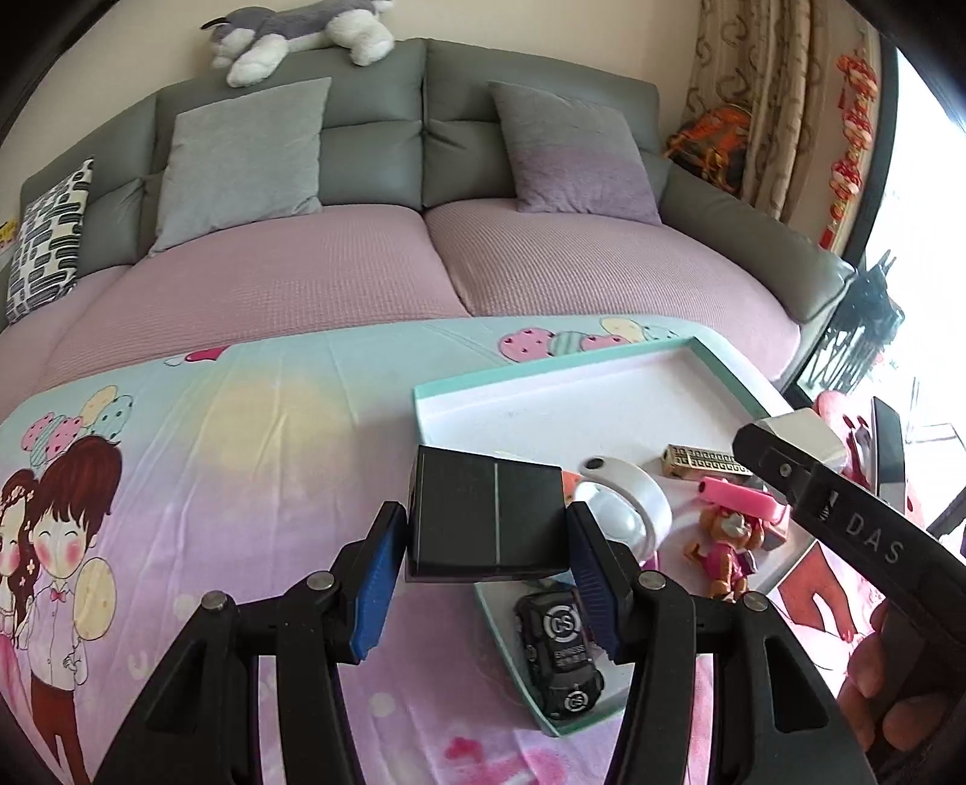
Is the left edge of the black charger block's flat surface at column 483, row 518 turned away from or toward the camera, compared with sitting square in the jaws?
toward the camera

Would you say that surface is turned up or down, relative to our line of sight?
up

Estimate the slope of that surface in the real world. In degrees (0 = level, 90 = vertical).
13 degrees

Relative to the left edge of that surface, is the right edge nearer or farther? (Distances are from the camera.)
farther

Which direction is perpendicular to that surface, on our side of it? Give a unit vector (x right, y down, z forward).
x=0.23, y=-0.55, z=-0.80

